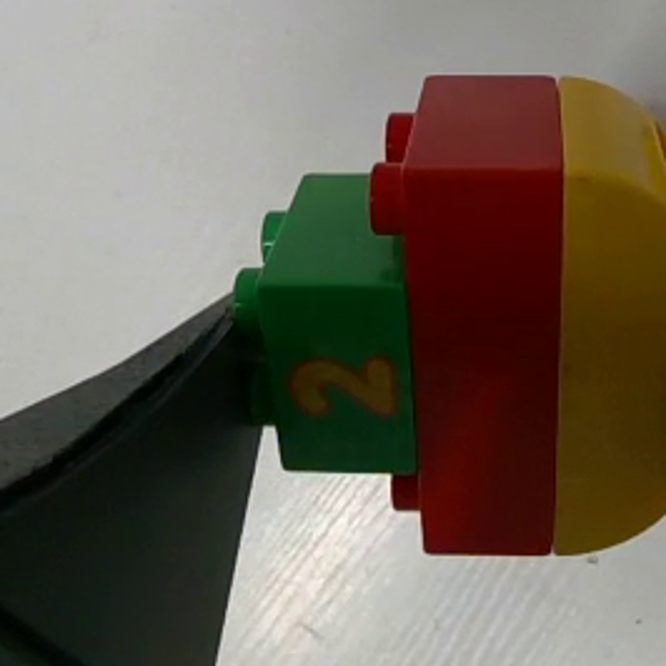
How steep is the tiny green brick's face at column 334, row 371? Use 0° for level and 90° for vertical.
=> 31 degrees
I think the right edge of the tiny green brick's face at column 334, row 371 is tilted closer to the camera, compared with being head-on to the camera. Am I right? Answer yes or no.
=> yes
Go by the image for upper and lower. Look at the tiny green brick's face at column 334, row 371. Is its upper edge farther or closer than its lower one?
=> closer
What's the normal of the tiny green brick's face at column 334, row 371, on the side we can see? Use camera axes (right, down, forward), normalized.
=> [-0.17, 0.59, -0.79]
